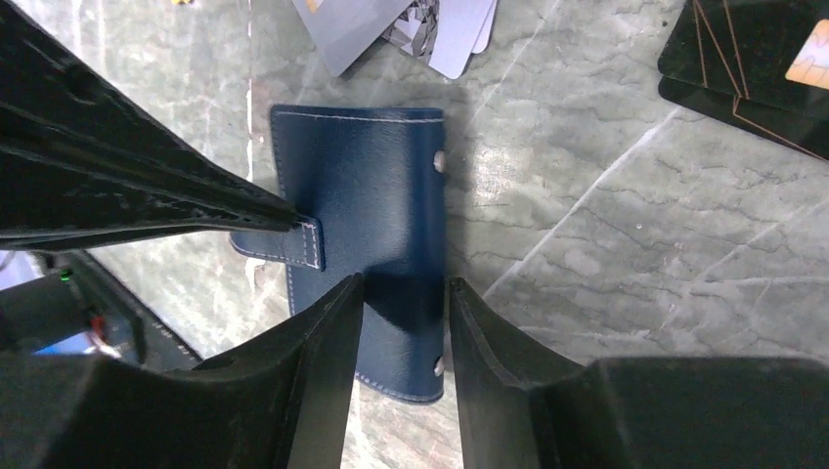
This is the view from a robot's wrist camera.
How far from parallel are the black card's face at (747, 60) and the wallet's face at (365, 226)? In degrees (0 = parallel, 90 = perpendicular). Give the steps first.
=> Normal (right, down, forward): [-0.58, 0.32, -0.75]
Other normal: [-0.58, 0.29, -0.76]
Result: 2 deg.
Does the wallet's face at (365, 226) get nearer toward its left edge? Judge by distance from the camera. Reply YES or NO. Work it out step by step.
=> Normal (right, down, forward): [-0.58, 0.29, -0.76]
Result: NO
